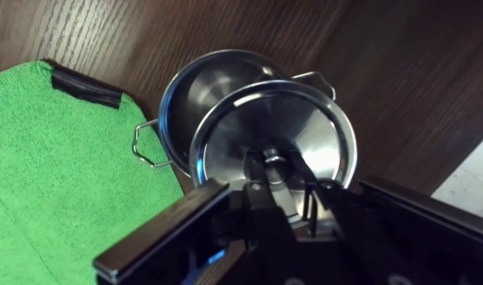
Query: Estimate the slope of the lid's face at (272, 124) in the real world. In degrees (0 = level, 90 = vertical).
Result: 3 deg
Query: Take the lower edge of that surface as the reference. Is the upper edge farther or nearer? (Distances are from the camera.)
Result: Nearer
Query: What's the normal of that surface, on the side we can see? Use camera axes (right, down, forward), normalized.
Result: [0.05, 0.32, -0.94]
